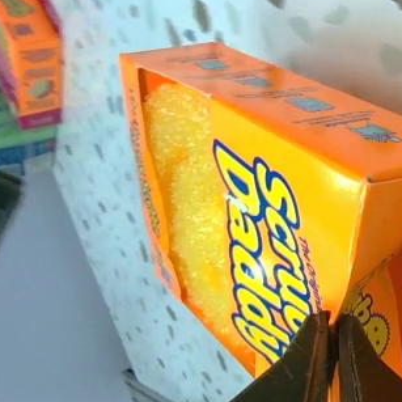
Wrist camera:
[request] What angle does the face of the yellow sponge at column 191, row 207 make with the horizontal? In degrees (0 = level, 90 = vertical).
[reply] 3 deg
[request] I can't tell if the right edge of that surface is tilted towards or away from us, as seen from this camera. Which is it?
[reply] Towards us
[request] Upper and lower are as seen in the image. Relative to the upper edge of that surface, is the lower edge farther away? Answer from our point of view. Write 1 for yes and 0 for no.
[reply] 1
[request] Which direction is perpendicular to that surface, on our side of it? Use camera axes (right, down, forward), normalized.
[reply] (-0.86, 0.27, -0.43)
